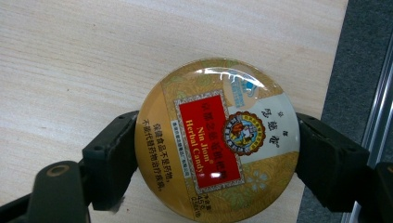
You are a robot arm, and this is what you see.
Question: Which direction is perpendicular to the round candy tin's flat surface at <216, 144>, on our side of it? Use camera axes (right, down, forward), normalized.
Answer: x=-0.02, y=-0.04, z=-1.00

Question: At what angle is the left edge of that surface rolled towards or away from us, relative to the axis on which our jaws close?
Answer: Away by 1°.

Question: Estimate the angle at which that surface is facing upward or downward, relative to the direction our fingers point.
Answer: Up by 20°.

